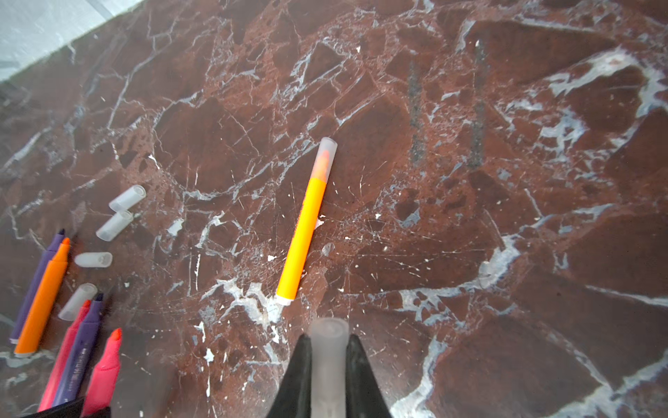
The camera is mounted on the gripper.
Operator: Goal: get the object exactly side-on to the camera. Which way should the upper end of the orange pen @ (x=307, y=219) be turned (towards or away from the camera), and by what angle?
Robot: Turn it towards the camera by 7°
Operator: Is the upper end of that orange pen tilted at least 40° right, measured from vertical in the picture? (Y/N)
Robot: N
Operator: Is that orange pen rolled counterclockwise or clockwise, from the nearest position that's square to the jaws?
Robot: Clockwise
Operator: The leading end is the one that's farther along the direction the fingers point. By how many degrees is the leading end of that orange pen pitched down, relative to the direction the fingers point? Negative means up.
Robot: -54
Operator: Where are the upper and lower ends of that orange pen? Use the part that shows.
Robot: (x=330, y=138) and (x=283, y=304)
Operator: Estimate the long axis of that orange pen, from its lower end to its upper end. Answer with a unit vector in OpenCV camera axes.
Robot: (0.27, -0.95, 0.18)
